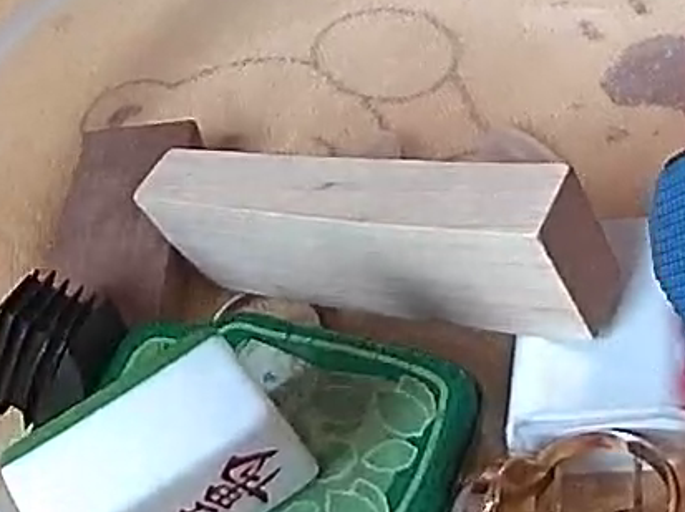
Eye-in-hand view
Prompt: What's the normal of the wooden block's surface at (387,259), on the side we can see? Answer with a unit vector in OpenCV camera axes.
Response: x=-0.45, y=0.78, z=-0.45

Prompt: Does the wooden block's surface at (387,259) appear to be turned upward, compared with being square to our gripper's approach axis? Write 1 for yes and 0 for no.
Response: 0

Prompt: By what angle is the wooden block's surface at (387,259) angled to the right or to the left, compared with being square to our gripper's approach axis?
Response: left by 33 degrees

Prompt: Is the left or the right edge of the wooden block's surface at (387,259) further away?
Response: left

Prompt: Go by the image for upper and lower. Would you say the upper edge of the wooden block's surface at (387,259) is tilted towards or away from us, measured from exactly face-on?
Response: towards

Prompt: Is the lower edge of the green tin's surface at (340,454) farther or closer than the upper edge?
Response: closer

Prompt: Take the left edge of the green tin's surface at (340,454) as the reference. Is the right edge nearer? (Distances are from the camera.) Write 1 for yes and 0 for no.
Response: 1

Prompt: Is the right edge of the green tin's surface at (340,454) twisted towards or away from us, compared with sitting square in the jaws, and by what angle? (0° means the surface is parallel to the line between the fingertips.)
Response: towards by 17 degrees

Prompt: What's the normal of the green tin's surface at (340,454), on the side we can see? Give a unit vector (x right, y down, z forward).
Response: x=-0.22, y=-0.52, z=-0.82

